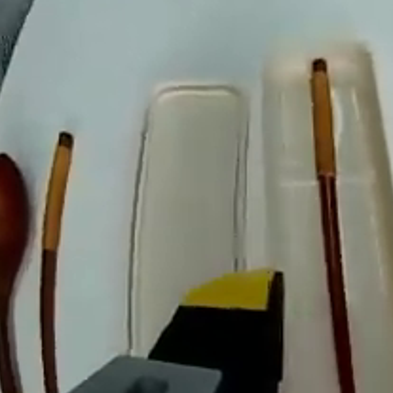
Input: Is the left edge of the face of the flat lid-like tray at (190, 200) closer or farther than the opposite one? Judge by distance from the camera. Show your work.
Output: Normal (right, down, forward): x=-0.26, y=-0.26, z=-0.93
Result: Farther.
